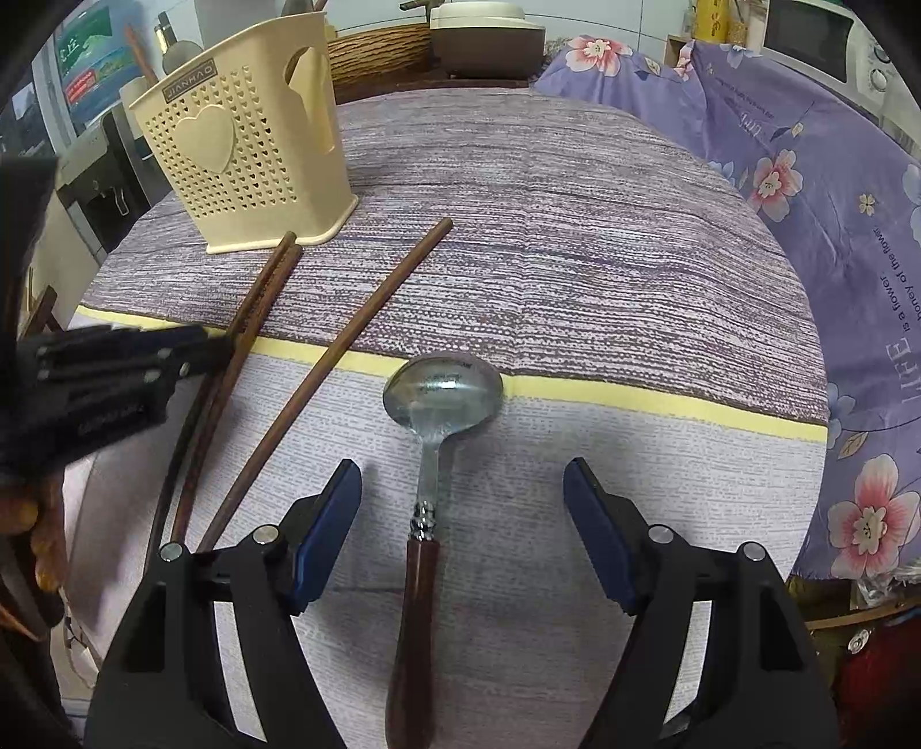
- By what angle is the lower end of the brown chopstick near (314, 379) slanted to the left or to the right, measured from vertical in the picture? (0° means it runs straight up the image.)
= 37° to the left
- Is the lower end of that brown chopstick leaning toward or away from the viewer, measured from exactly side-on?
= toward the viewer
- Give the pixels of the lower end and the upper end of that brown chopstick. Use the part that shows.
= (202, 554) and (450, 219)
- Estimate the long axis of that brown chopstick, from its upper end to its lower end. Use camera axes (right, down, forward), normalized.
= [-0.46, 0.77, -0.44]
